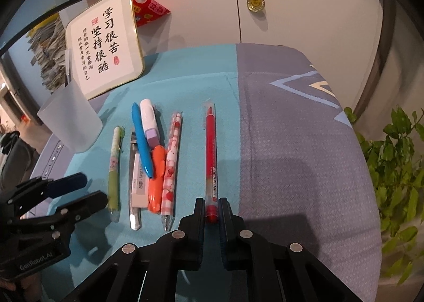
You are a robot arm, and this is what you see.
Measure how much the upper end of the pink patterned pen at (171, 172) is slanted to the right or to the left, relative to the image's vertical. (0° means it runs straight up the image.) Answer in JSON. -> {"direction": "right", "degrees": 6}
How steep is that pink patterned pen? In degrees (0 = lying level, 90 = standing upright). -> 0°.
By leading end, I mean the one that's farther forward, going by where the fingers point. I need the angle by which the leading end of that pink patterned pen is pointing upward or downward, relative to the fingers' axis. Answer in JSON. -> {"direction": "up", "degrees": 42}
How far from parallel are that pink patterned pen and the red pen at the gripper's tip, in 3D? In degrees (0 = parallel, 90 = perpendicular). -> 1°.
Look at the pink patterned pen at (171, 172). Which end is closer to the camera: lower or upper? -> The lower end.
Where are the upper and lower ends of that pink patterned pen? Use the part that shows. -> (179, 112) and (166, 231)
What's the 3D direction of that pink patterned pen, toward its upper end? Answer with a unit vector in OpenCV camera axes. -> x=-0.03, y=-0.81, z=0.59
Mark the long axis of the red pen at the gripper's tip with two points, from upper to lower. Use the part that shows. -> (209, 101) and (212, 223)
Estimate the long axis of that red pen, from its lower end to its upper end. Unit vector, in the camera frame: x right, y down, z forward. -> x=-0.02, y=-0.81, z=0.58
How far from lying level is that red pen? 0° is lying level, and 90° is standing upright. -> 0°.
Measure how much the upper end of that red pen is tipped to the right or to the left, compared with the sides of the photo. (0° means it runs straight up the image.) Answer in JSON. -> {"direction": "left", "degrees": 1}
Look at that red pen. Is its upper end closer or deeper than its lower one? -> Deeper.
